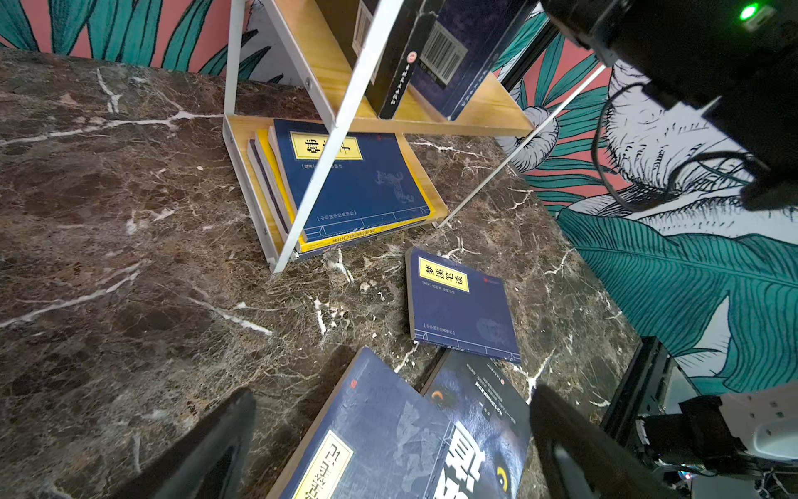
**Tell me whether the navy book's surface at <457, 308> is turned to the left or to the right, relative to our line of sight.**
Right.

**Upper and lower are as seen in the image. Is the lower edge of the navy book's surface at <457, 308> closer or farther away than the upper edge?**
Closer.

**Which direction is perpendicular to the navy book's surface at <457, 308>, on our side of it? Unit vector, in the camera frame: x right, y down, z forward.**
x=0.49, y=-0.55, z=-0.68

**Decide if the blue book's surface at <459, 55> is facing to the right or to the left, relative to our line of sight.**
Left.

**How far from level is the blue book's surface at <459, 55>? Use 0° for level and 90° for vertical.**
86°.

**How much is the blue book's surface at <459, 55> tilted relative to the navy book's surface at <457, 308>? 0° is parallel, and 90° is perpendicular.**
90°.

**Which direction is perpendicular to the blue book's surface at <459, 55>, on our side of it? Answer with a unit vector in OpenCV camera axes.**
x=-0.56, y=0.39, z=-0.73

